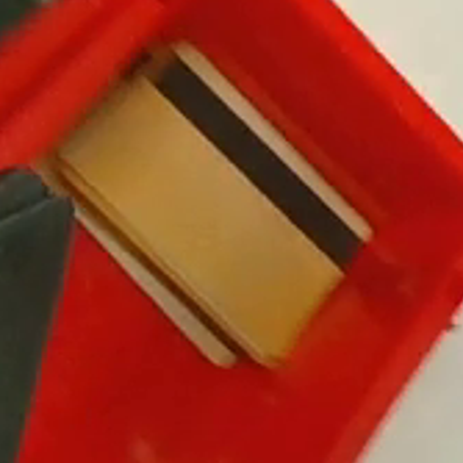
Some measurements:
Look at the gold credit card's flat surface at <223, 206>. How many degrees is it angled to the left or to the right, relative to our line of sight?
To the right by 20°
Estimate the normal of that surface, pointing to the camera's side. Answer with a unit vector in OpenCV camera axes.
[0.35, -0.07, -0.93]
